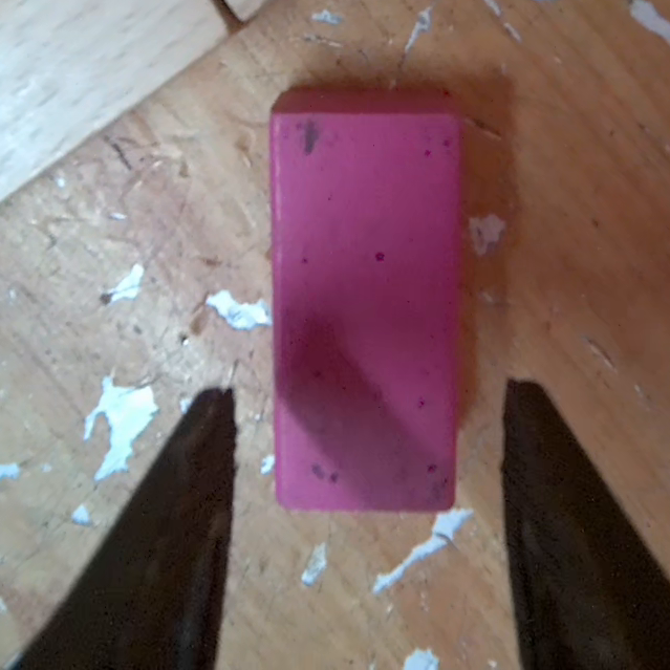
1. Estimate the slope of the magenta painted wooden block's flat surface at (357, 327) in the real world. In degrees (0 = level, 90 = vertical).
6 degrees
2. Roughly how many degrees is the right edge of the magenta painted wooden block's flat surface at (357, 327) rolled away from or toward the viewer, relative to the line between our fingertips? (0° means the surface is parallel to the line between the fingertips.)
4 degrees away
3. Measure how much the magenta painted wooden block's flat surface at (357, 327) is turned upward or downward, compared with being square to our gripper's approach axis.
21 degrees up
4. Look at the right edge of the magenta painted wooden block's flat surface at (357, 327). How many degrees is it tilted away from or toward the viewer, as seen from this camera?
3 degrees away
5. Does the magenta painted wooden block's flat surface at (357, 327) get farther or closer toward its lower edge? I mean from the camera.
farther
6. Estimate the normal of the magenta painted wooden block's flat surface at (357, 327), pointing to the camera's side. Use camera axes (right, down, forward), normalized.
(0.02, 0.47, -0.88)
